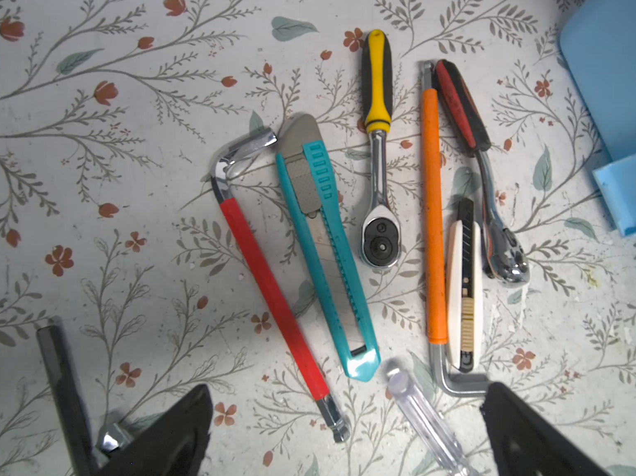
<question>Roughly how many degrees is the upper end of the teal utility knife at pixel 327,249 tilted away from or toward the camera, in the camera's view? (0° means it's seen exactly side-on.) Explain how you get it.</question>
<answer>Ends: upper 291,118; lower 364,382
Axis, lower to upper (right, down, forward): (-0.28, -0.96, 0.04)
Result: 0°</answer>
